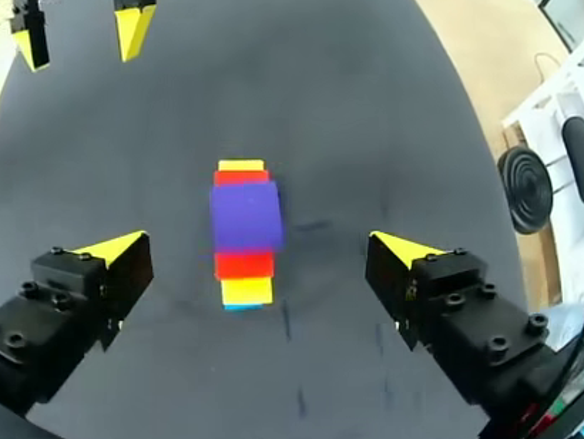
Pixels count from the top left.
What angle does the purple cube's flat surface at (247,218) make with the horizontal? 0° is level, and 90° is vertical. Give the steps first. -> Normal (right, down, forward): (0.15, -0.17, -0.97)
Up: (0.12, -0.18, -0.98)
Result: 2 degrees.
